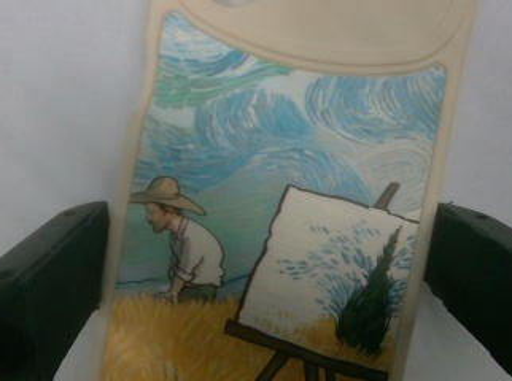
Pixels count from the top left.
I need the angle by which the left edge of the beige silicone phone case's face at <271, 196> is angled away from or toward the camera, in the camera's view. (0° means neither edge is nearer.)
8 degrees toward the camera
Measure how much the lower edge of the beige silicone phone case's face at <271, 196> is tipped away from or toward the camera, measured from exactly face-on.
0 degrees
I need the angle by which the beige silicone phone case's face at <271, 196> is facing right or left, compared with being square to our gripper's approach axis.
1 degree right
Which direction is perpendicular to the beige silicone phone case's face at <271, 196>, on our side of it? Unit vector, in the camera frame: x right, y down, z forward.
(0.09, -0.01, -1.00)
